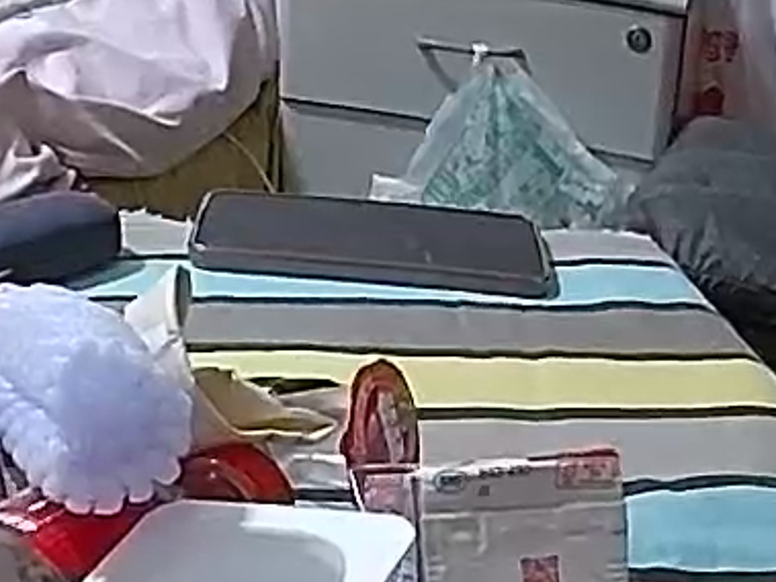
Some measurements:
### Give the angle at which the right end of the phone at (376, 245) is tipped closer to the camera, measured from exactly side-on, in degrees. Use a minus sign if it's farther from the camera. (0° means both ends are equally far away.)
0

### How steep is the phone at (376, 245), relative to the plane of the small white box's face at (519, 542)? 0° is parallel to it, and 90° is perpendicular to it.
13°.

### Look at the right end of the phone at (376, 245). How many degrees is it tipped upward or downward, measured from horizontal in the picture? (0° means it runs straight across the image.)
6° downward.

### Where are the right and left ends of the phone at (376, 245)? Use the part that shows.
(560, 265) and (191, 229)

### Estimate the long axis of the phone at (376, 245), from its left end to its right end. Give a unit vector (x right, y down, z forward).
[1.00, 0.09, 0.02]

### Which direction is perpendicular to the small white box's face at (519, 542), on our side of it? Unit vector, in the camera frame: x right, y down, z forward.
[0.26, -0.18, -0.95]

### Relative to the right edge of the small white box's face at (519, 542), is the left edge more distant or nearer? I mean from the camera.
Nearer.

